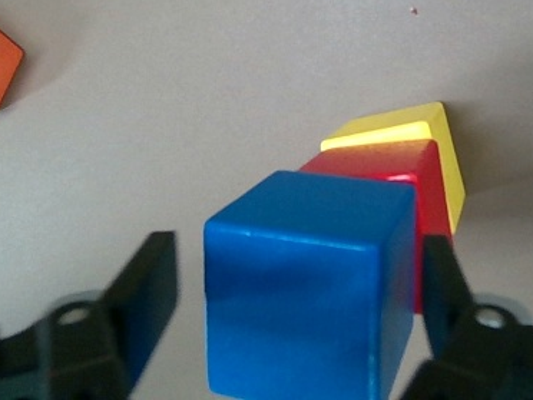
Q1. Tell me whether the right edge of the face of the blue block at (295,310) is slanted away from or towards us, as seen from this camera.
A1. towards

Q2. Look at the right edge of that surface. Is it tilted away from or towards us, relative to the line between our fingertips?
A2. towards

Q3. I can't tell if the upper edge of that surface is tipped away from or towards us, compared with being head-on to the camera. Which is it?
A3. towards

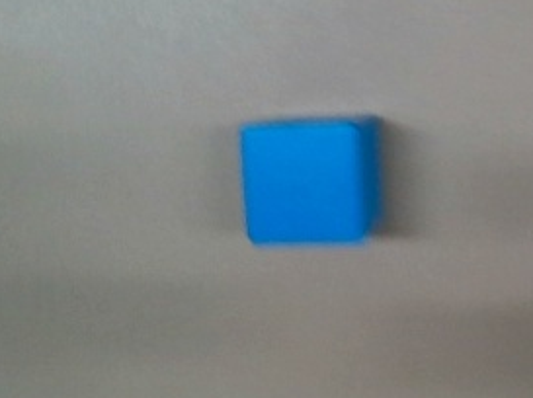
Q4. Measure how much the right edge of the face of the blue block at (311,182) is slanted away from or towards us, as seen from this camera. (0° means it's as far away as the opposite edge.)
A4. 14 deg towards

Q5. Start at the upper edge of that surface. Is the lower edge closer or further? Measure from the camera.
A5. further

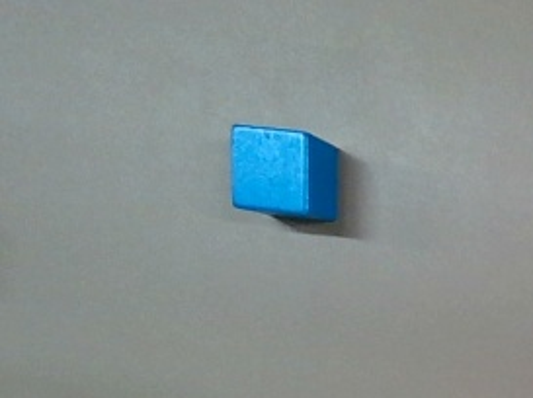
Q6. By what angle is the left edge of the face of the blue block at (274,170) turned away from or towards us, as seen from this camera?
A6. 24 deg away

